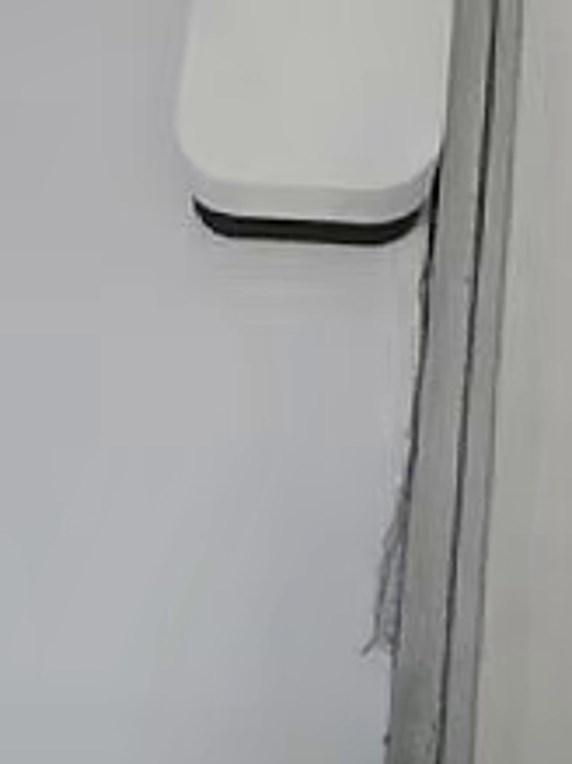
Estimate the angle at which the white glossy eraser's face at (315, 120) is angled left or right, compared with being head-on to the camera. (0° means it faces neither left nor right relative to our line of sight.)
left by 2°

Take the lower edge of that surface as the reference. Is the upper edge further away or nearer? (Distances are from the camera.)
further away

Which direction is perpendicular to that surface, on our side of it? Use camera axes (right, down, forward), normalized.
[-0.03, -0.70, -0.71]

